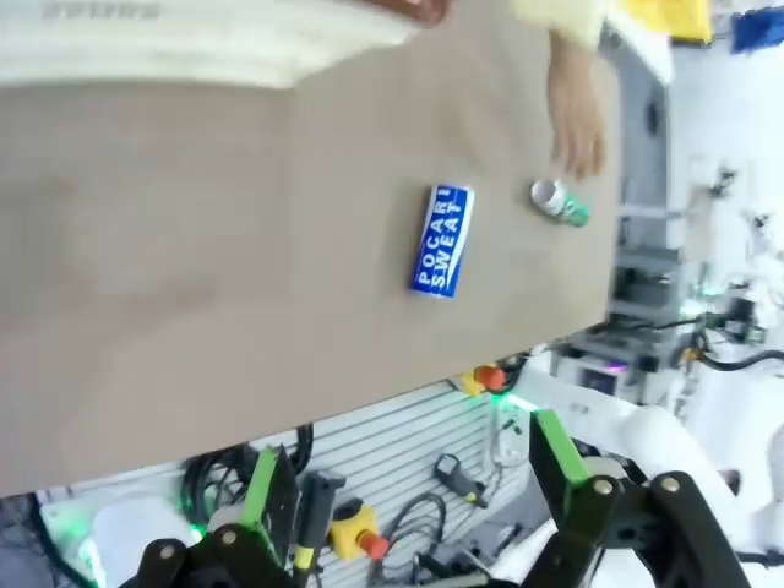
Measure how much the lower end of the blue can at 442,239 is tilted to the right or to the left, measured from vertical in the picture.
14 degrees left

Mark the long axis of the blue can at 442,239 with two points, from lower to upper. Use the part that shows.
428,295 and 455,183

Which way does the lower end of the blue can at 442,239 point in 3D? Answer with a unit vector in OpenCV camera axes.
x=-0.23, y=0.97, z=0.05

